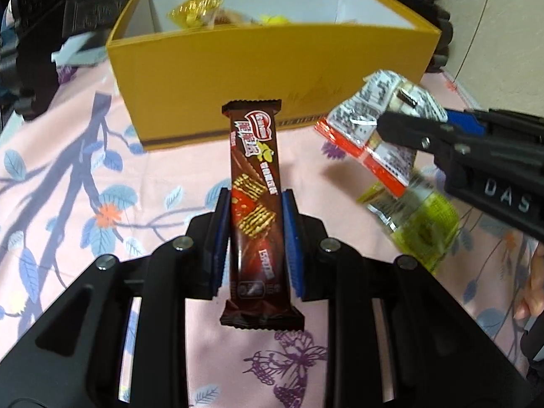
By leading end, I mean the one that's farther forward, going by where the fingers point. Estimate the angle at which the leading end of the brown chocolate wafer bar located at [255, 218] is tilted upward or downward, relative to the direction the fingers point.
up by 38 degrees
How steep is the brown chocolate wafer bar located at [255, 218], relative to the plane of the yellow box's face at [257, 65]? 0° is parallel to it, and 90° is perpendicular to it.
78 degrees
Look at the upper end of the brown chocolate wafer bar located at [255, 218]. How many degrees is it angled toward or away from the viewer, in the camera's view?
away by 21 degrees
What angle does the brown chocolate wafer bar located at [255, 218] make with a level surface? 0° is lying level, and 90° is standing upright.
8 degrees
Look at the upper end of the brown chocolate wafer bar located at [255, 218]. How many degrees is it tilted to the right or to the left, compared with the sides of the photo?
left by 2 degrees
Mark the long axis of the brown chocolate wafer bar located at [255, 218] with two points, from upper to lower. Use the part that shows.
[250, 100] and [260, 333]
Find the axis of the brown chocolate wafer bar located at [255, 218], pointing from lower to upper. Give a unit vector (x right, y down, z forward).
[-0.07, -0.94, 0.33]
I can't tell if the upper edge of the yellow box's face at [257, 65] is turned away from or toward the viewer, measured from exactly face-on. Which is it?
toward
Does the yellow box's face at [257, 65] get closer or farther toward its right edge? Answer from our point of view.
farther
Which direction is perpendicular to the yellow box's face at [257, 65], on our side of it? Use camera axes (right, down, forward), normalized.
[0.26, 0.88, -0.40]
